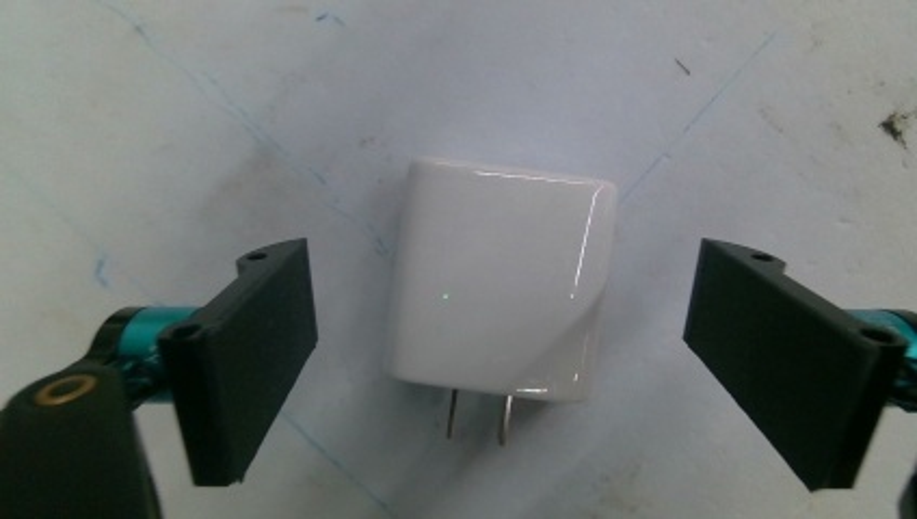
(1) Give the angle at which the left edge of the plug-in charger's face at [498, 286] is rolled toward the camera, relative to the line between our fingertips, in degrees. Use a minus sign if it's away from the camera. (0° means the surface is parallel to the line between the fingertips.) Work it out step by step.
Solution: Normal (right, down, forward): (-0.03, -0.01, -1.00)
Line between the fingertips: (1.00, 0.00, 0.00)
Result: -1
